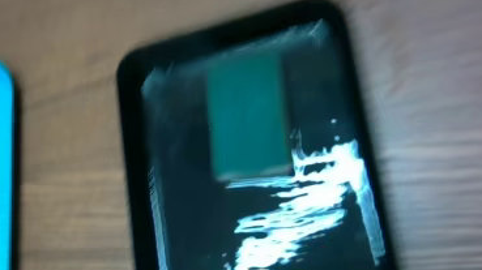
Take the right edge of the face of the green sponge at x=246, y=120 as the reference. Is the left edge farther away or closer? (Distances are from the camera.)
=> Farther away.
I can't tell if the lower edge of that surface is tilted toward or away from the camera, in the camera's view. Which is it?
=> Toward.
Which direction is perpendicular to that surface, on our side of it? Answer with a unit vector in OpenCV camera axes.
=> [-0.18, -0.25, -0.95]
